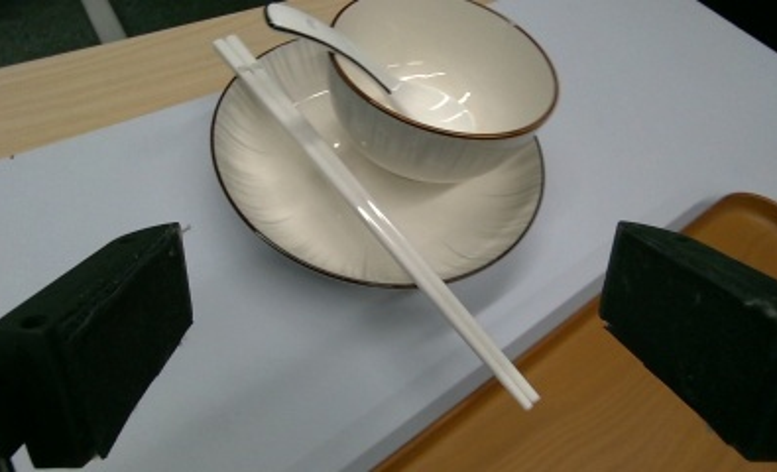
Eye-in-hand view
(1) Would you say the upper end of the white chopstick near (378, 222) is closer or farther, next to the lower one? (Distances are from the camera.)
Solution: farther
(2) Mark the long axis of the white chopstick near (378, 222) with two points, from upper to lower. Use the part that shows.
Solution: (221, 36) and (533, 405)
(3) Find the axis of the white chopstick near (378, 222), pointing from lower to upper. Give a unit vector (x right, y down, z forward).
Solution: (-0.62, -0.73, 0.28)
